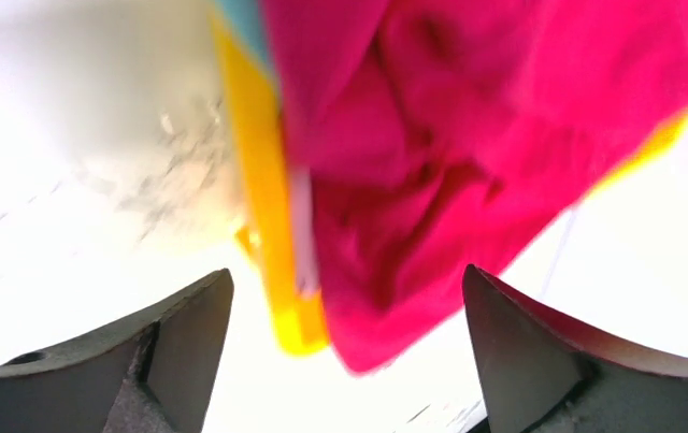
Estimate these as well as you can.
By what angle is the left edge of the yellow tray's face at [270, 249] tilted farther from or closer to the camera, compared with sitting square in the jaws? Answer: closer by 24°
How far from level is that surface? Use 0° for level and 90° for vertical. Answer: 10°
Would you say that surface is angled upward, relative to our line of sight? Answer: no
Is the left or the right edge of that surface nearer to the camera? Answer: left
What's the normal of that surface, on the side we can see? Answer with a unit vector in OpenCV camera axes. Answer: [0.40, 0.56, -0.73]
